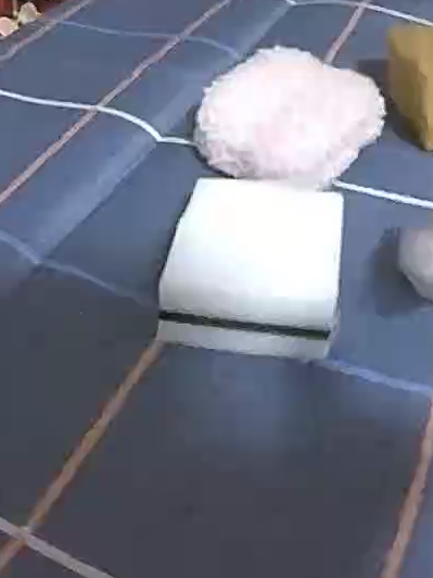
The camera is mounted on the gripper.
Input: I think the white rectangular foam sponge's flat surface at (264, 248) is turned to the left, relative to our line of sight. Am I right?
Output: No
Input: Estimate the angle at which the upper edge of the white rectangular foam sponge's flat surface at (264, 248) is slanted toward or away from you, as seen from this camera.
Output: 42° away from me
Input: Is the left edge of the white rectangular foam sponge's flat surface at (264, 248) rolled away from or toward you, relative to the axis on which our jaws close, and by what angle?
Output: 1° toward me
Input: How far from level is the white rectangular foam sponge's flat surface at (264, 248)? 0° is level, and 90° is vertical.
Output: 7°
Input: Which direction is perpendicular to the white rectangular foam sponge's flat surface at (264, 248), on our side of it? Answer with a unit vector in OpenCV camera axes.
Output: x=0.07, y=-0.61, z=-0.79
